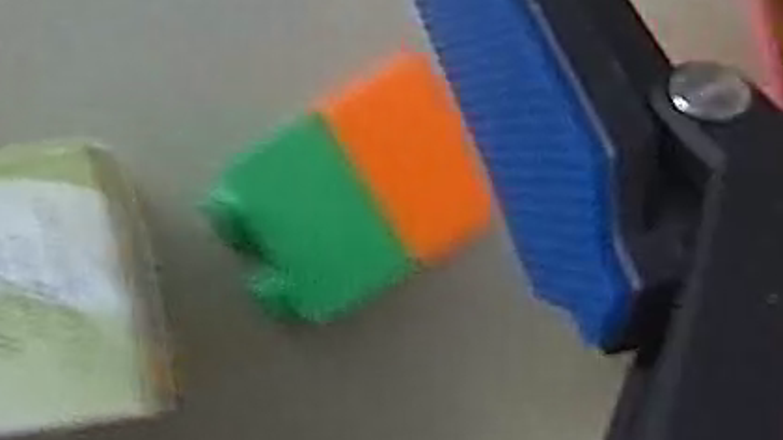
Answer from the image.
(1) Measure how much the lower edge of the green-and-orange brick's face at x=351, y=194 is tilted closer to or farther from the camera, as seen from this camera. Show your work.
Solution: Normal (right, down, forward): x=0.11, y=-0.10, z=-0.99
Result: Closer by 7°
